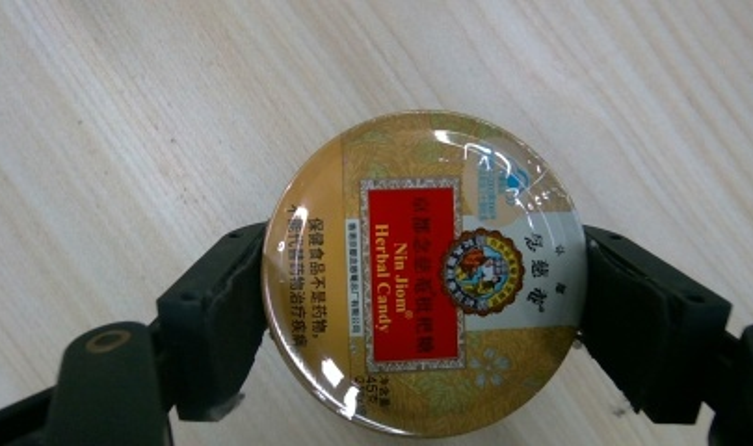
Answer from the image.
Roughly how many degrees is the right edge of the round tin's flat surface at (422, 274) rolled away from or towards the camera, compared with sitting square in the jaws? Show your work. Normal (right, down, forward): x=0.04, y=0.03, z=-1.00
Line between the fingertips: x=1.00, y=0.01, z=-0.01
Result: away by 3°
